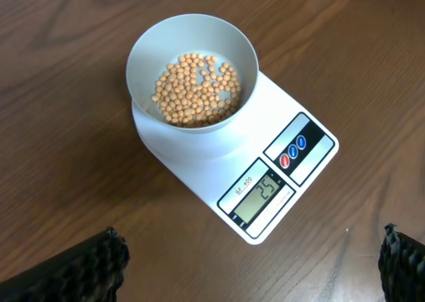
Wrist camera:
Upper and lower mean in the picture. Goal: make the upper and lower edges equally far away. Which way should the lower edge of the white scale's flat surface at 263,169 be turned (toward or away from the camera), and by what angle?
turn it 8 degrees away from the camera
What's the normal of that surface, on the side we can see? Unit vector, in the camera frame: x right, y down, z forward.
x=0.00, y=-0.20, z=-0.98
